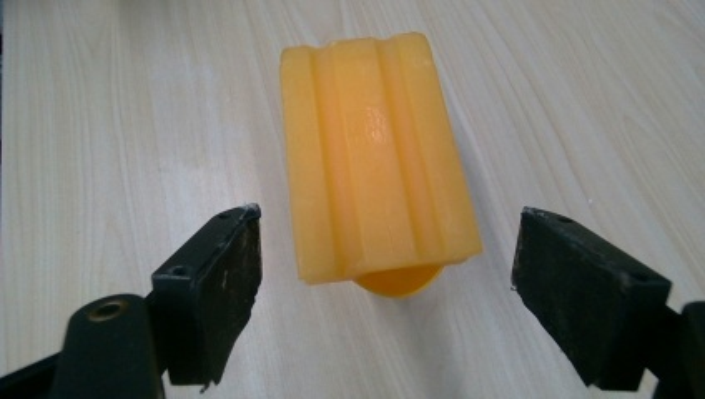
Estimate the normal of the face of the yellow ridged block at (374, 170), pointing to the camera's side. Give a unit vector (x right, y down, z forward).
(-0.02, -0.32, -0.95)
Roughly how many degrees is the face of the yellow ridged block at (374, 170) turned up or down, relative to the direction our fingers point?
37° up
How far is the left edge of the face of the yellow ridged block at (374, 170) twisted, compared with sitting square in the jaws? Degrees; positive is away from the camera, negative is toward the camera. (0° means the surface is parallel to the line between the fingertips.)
2
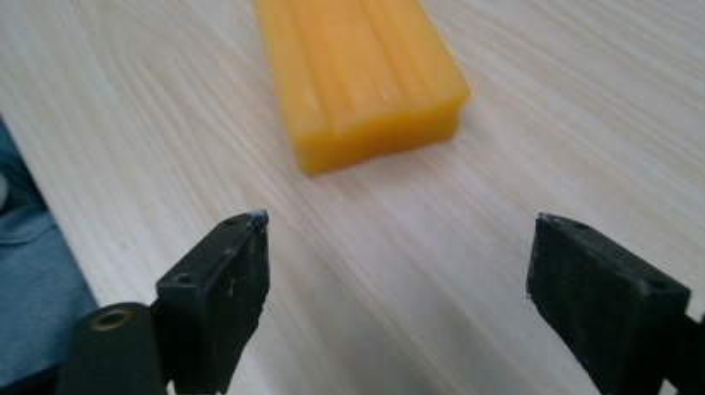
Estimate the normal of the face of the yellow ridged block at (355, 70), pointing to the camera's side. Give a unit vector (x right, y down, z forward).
(-0.04, -0.44, -0.90)
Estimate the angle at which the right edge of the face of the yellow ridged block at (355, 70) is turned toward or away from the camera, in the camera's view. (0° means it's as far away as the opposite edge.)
2° toward the camera
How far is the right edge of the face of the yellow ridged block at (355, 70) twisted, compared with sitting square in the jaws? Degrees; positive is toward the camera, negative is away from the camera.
1
